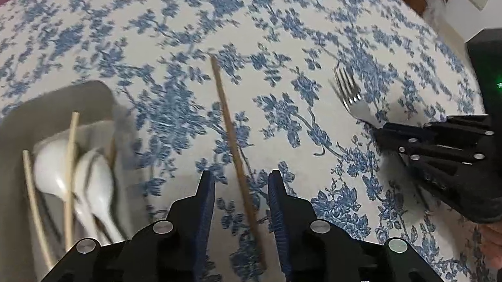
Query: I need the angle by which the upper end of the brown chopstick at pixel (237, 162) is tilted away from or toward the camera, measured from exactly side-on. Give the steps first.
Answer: Ends: upper (212, 54); lower (264, 269)
Axis, lower to upper (right, down, forward): x=-0.24, y=-0.86, z=0.44
Result: Away by 27°.
